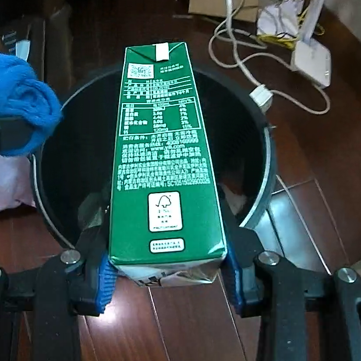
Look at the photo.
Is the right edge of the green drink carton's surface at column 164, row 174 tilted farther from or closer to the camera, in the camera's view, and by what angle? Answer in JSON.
{"direction": "closer", "degrees": 6}

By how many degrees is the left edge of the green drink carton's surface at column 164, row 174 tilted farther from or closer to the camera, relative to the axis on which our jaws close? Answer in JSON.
{"direction": "farther", "degrees": 5}

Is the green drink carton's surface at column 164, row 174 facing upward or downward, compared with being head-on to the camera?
up

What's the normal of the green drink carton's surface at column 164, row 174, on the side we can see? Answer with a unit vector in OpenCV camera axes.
(-0.04, -0.54, -0.84)

